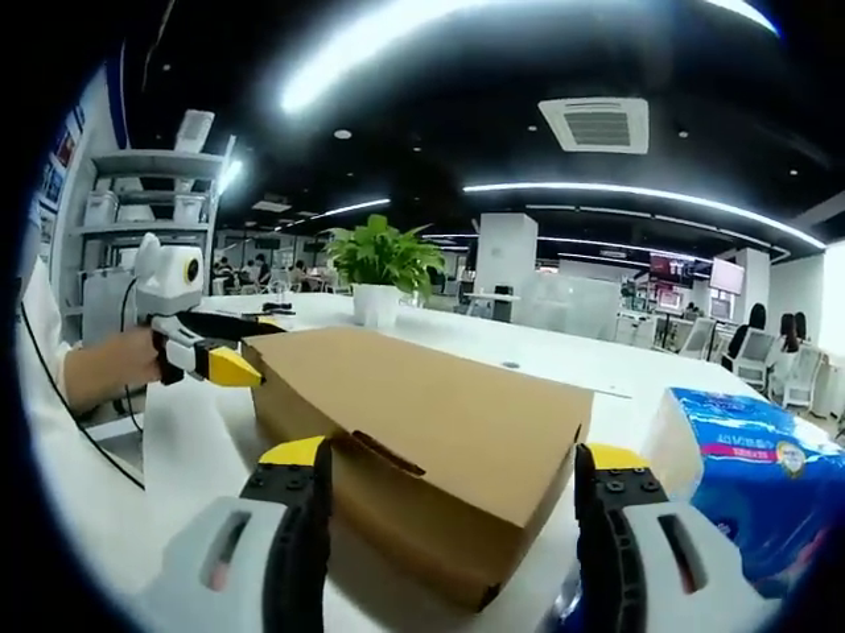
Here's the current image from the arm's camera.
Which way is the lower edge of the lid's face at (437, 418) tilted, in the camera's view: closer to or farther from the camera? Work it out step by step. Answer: Normal (right, down, forward): [0.06, -0.99, -0.16]
Result: Closer to the camera.
